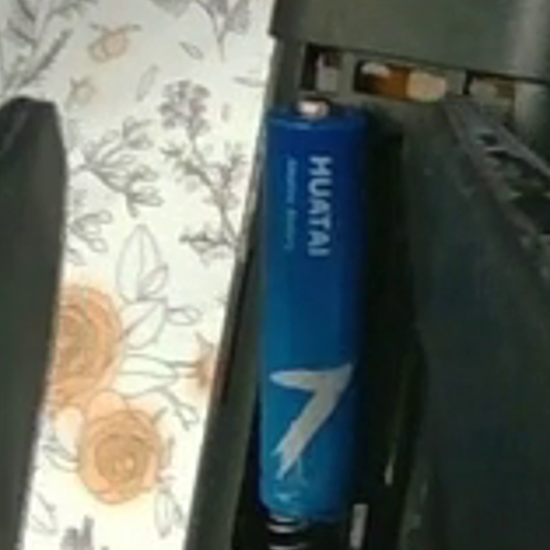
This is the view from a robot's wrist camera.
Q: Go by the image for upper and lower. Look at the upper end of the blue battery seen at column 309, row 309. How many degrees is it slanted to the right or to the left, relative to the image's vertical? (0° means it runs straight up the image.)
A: 0°
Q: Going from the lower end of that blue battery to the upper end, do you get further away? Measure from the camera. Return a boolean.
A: false
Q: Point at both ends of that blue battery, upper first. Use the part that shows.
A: column 311, row 99 and column 307, row 531
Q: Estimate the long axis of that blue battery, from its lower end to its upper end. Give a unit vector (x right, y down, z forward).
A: (0.01, -0.98, -0.21)
